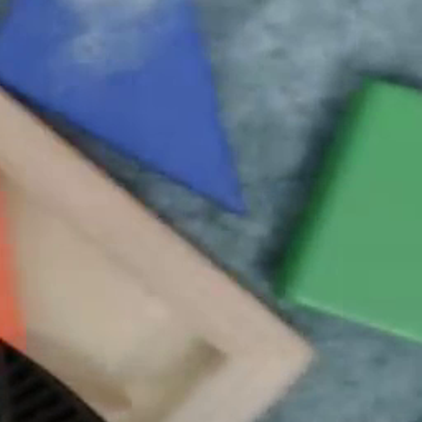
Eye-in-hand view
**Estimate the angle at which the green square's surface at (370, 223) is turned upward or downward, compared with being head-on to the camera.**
down by 8 deg

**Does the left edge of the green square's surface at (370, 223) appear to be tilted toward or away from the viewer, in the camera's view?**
toward

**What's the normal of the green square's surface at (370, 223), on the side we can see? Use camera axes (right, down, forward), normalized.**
(0.20, 0.11, -0.97)

